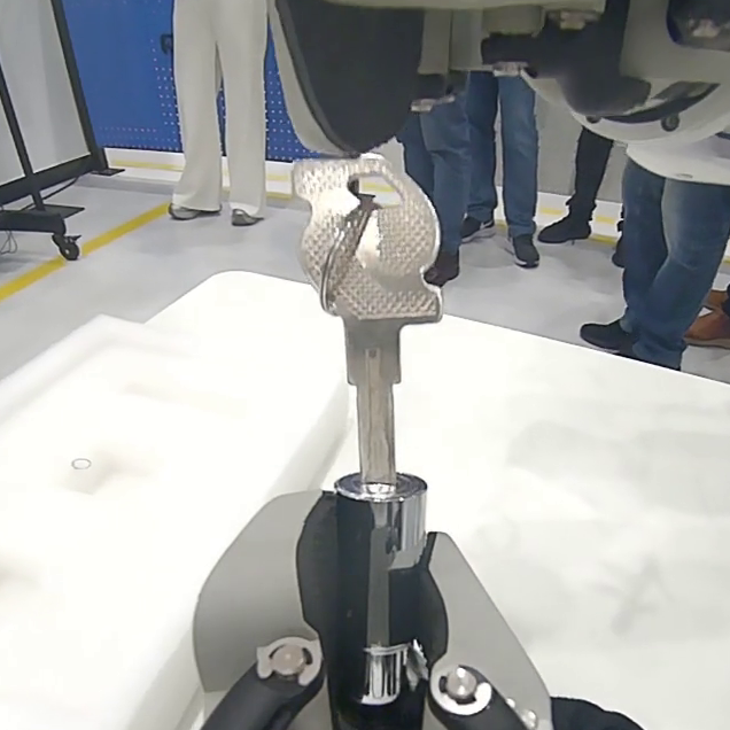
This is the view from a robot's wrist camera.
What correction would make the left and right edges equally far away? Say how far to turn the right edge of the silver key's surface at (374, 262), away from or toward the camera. Turn it 1 degree toward the camera.
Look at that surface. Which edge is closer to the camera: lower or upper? The lower edge.
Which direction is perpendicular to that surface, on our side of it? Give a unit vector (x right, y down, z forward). [0.00, -0.07, -1.00]
